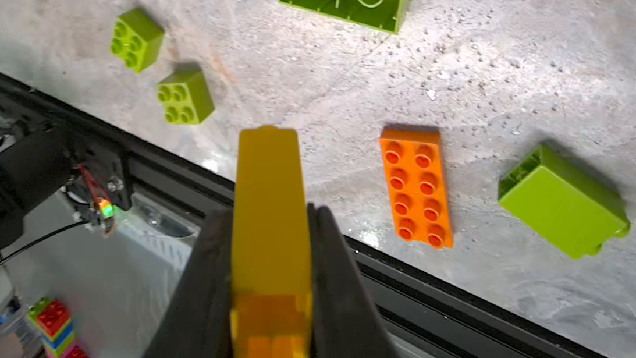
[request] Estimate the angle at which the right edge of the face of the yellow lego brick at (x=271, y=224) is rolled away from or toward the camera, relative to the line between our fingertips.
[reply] 1° away.
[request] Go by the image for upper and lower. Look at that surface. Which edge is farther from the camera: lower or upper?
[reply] Upper.
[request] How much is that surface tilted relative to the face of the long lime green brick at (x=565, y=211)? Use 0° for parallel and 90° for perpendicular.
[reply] 87°.
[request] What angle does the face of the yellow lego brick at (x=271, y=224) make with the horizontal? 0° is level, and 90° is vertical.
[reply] 87°.
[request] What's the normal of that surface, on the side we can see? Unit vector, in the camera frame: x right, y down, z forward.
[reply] [0.10, -0.66, -0.74]
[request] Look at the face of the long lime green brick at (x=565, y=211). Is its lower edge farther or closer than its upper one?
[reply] Farther.
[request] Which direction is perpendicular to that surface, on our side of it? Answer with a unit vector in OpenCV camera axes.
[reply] [-0.39, 0.63, -0.68]
